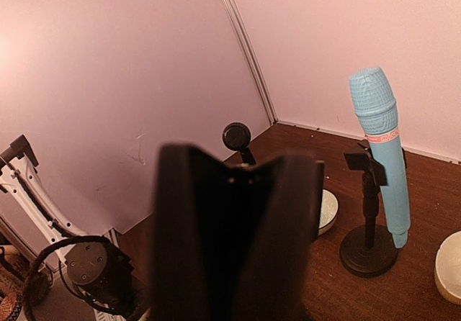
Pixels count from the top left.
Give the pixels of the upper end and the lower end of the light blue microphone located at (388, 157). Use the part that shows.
(362, 70) and (401, 247)
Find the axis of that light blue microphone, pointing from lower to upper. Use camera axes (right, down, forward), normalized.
[-0.46, -0.84, -0.30]
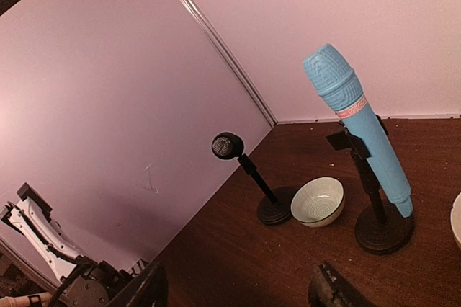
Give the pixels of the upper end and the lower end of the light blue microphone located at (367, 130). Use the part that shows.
(314, 52) and (410, 215)
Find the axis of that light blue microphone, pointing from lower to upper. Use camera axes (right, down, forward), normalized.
[-0.65, -0.74, -0.19]
